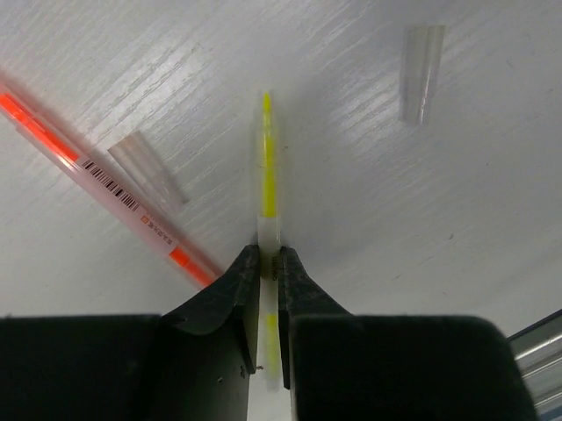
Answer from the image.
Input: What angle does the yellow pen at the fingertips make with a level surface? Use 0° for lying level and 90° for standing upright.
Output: 4°
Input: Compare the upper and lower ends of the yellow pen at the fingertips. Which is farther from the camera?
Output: lower
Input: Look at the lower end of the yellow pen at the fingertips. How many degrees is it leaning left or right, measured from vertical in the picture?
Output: right by 2°
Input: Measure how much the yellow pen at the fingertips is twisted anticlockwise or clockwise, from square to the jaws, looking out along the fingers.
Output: 0°
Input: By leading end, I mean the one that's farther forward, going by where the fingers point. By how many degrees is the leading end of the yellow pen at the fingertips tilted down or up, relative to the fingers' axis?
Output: up by 59°
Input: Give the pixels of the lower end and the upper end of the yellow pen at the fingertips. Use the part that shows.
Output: column 273, row 384 and column 265, row 92
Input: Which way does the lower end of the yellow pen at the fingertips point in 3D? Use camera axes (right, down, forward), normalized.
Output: x=0.01, y=0.94, z=0.33
